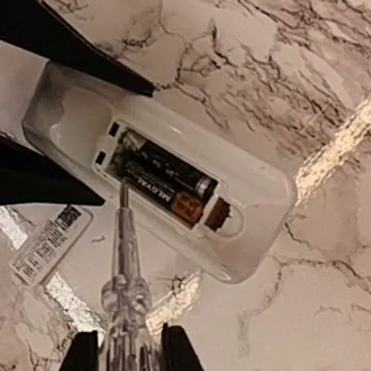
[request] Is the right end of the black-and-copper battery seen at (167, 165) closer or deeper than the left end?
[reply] Closer
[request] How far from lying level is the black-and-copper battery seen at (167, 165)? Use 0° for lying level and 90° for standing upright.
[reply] 9°
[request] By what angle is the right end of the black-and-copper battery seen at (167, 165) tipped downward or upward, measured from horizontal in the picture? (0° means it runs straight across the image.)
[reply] Down by 32°
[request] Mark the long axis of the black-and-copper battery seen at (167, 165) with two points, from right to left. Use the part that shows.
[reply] (213, 193) and (122, 137)
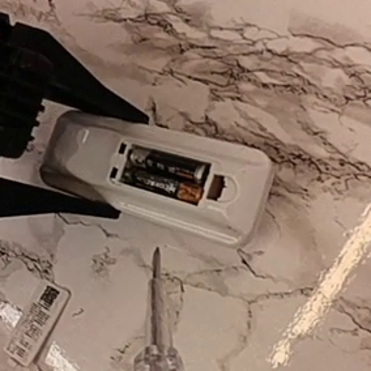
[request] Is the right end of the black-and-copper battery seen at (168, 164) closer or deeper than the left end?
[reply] Closer
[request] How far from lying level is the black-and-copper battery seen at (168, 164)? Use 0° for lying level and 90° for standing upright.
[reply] 2°
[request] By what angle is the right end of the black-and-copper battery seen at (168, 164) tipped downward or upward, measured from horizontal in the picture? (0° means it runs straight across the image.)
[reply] Down by 14°
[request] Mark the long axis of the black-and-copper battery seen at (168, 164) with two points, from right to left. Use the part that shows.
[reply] (208, 175) and (128, 154)
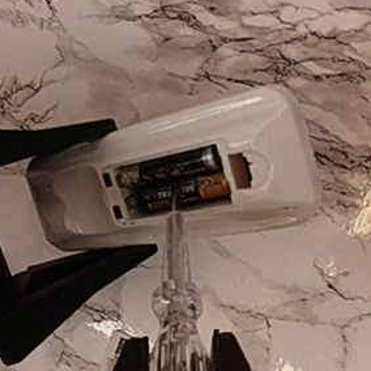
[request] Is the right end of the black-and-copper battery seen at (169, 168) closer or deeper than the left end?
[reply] Closer
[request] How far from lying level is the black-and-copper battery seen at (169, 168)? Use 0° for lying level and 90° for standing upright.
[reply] 11°
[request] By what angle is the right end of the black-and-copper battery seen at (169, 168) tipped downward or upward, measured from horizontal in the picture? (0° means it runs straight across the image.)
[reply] Up by 12°
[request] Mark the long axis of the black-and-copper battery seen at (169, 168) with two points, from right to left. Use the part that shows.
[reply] (220, 157) and (117, 180)
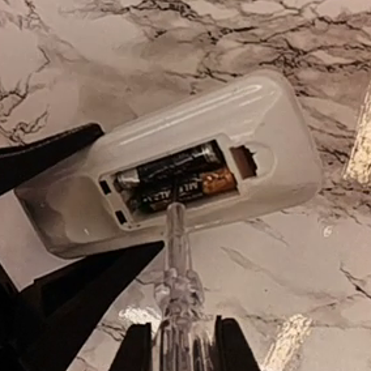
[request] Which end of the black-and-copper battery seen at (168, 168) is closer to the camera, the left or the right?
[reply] Right
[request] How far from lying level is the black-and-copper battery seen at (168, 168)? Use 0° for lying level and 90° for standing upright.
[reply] 8°
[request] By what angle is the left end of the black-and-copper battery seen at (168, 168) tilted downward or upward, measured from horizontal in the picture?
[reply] Down by 16°
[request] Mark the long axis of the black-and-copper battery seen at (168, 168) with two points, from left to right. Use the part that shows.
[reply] (115, 183) and (221, 152)
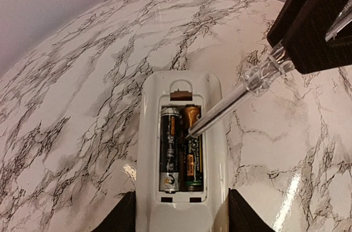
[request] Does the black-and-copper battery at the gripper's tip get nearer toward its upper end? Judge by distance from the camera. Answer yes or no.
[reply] No
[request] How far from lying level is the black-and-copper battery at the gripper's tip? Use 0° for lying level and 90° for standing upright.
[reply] 12°
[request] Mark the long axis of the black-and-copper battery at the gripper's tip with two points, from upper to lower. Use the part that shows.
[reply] (170, 107) and (168, 192)
